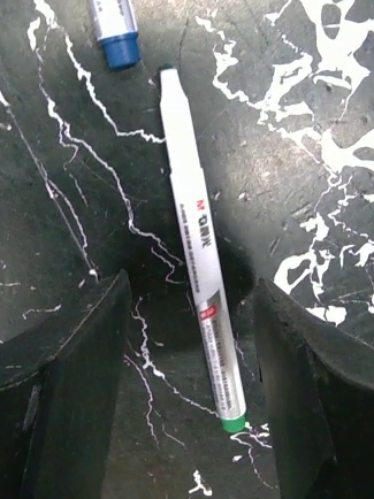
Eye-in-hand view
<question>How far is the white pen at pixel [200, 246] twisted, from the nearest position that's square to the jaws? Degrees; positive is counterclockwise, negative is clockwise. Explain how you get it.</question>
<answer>Ends: upper [168, 66]; lower [234, 432]
Axis, lower to upper (right, down, forward): x=-0.18, y=-0.91, z=-0.37
Fingers: x=0.02, y=-0.80, z=0.60
Result: 11</answer>
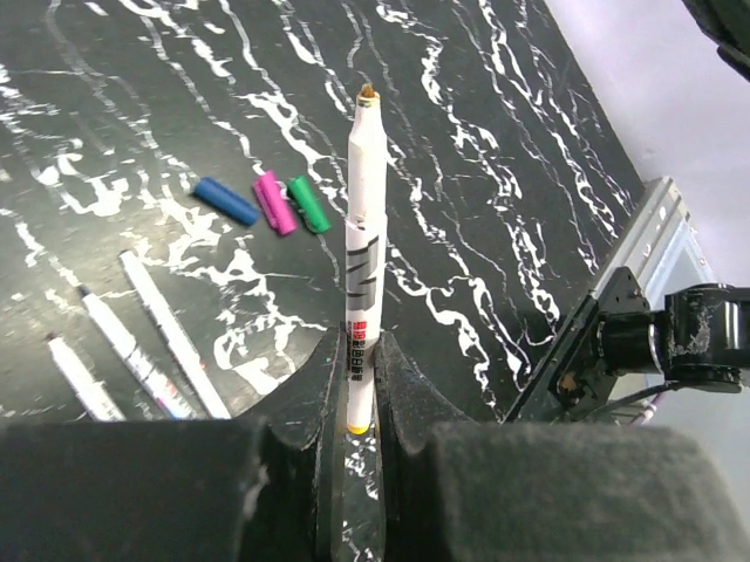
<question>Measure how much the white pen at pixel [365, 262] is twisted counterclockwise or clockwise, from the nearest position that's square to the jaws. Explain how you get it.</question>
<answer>Ends: upper [371, 84]; lower [359, 433]
Axis, lower to upper (right, down, forward): x=0.04, y=-0.81, z=-0.59
Fingers: x=0.00, y=-0.76, z=0.65
Result: 2 deg clockwise</answer>
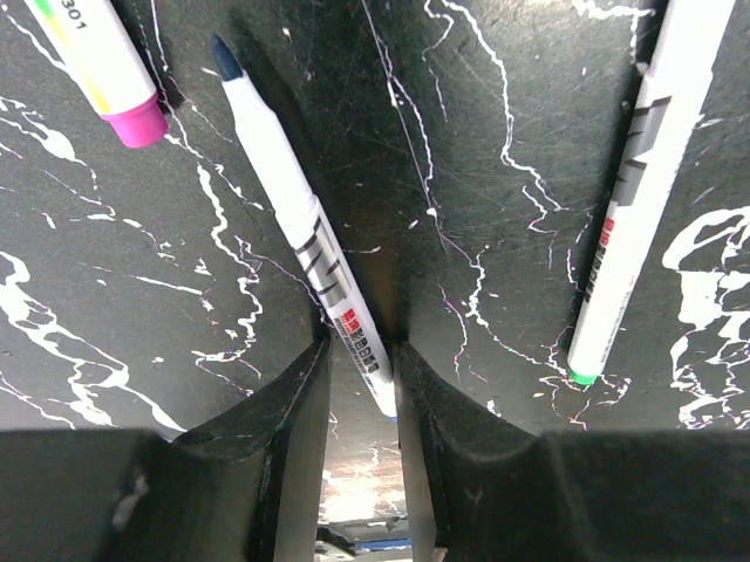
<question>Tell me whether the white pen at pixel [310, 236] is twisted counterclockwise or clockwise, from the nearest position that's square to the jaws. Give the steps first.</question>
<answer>Ends: upper [211, 36]; lower [399, 414]
Axis, lower to upper (right, down, forward): x=-0.26, y=-0.66, z=-0.70
Fingers: x=0.00, y=-0.76, z=0.65
Result: counterclockwise</answer>
